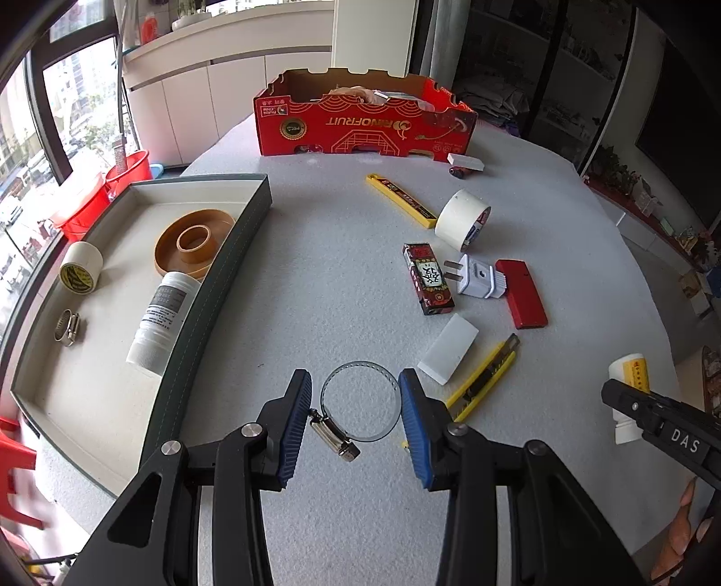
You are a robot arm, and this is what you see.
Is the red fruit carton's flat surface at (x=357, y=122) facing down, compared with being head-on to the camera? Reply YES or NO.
YES
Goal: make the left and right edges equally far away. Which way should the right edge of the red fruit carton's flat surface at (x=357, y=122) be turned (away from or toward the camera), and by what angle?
Turn it 4° toward the camera.
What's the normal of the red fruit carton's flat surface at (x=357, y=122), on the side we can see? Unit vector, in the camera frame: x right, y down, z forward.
(0.06, 0.84, -0.54)
